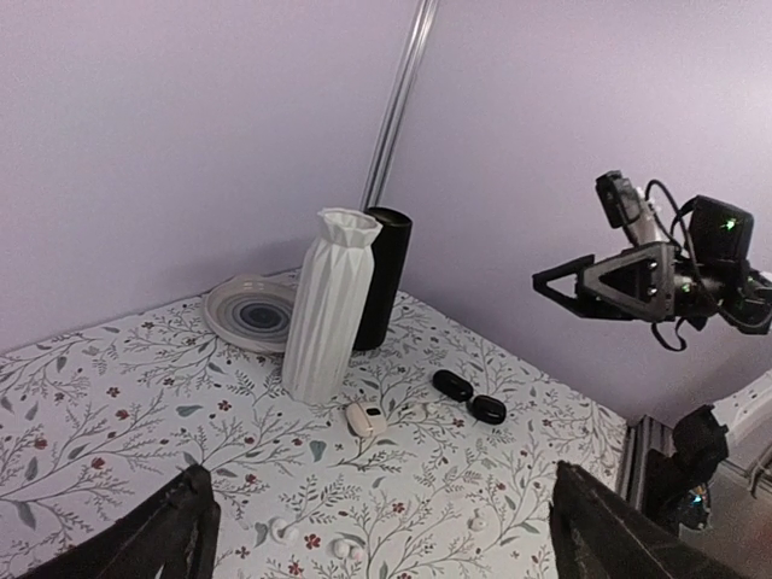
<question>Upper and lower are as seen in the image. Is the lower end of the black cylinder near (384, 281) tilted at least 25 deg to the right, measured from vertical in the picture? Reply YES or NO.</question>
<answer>NO</answer>
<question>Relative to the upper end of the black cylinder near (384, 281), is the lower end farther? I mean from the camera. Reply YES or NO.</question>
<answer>YES</answer>
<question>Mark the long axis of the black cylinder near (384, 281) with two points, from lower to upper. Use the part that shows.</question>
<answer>(367, 352) and (400, 211)</answer>
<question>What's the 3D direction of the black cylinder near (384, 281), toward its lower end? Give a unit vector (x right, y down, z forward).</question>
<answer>x=-0.21, y=0.88, z=0.42</answer>
